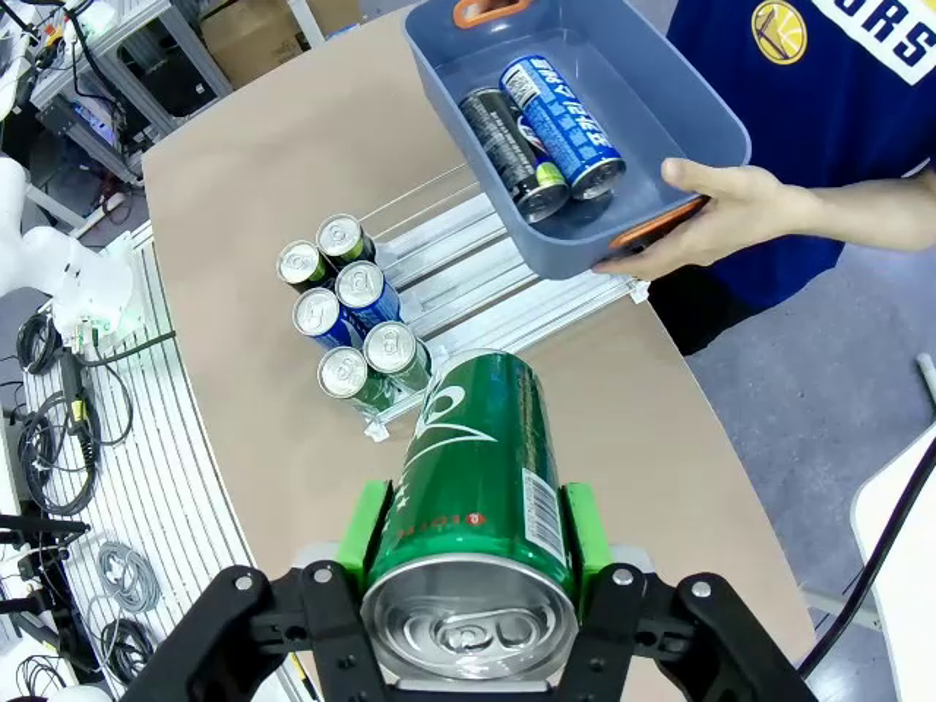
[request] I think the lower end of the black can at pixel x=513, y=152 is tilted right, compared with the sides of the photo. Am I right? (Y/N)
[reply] Y
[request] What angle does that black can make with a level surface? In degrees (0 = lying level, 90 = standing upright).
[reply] 1°
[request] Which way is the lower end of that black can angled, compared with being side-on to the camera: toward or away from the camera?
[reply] toward the camera
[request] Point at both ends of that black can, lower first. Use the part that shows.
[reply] x=552, y=214 and x=473, y=91
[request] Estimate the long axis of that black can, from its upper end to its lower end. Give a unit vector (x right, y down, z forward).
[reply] (0.41, 0.87, -0.28)
